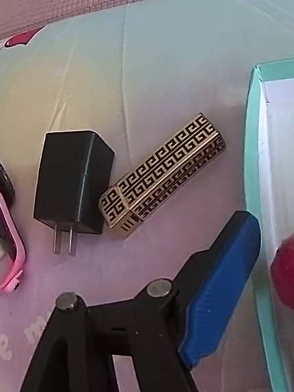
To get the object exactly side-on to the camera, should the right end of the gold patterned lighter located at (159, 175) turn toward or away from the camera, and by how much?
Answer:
turn it 2° away from the camera
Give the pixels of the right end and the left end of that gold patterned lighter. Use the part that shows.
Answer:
(216, 129) and (105, 223)
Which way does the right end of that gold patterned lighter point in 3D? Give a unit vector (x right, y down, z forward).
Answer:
(0.77, -0.63, -0.10)
